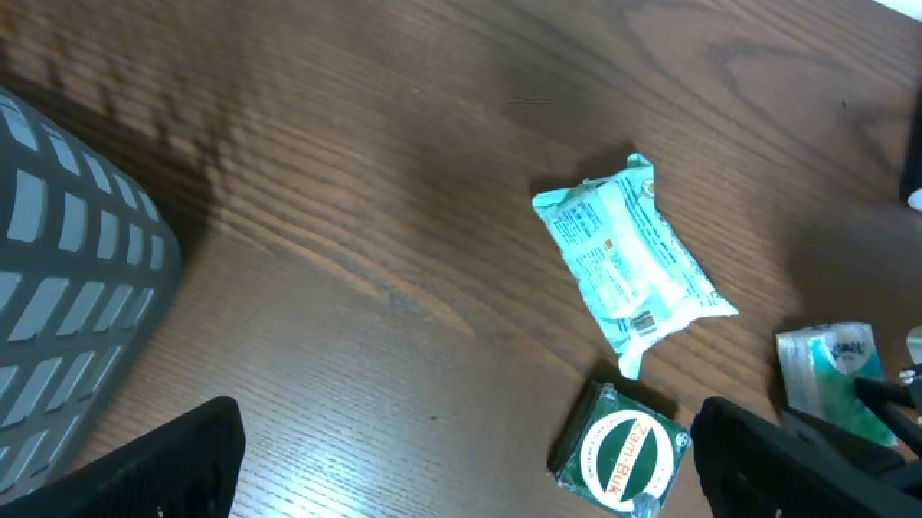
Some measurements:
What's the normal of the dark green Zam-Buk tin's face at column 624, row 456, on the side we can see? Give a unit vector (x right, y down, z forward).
[0.09, -0.14, -0.99]
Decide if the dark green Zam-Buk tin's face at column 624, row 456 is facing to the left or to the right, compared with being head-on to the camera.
right
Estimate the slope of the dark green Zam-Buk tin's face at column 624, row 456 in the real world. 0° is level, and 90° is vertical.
0 degrees
